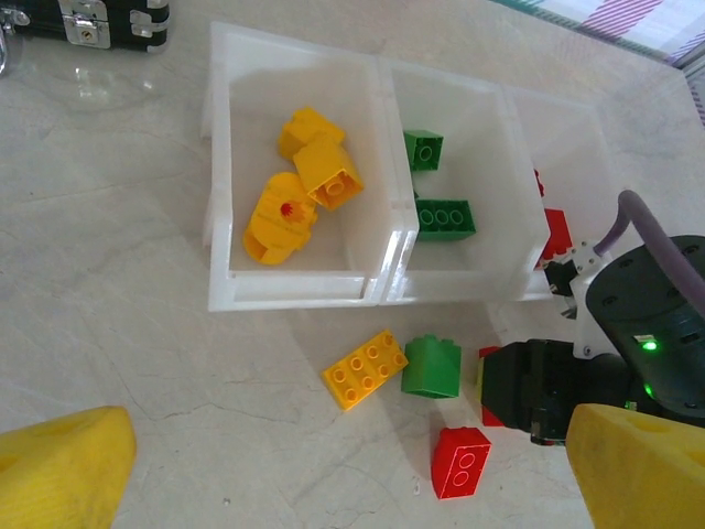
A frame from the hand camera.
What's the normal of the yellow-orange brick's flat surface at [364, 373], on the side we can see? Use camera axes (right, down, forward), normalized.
[0.36, -0.32, -0.88]

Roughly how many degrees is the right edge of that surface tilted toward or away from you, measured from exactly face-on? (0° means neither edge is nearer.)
22° away from me

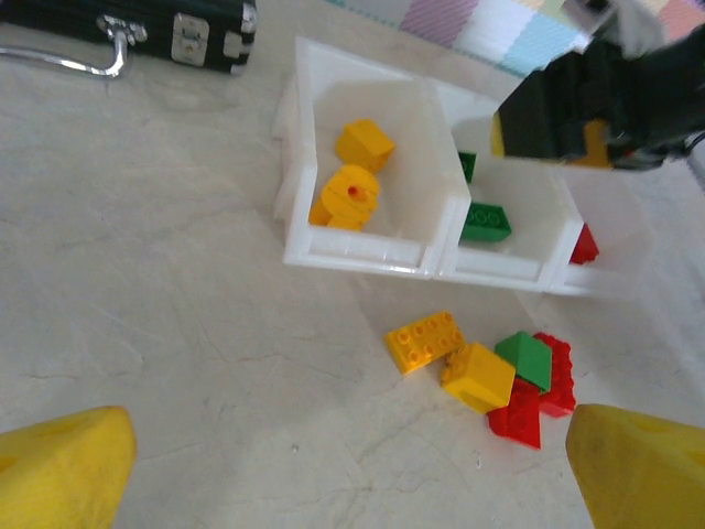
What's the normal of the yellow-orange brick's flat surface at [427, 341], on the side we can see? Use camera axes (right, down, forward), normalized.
[0.38, -0.49, -0.78]

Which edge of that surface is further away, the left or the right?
The right edge

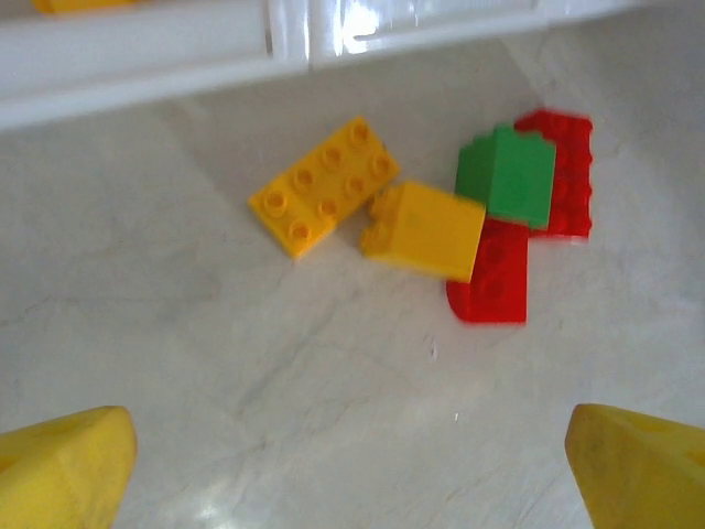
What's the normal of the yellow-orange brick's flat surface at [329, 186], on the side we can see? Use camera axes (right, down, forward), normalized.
[0.30, -0.02, -0.95]

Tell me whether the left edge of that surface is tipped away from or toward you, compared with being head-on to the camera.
Toward me

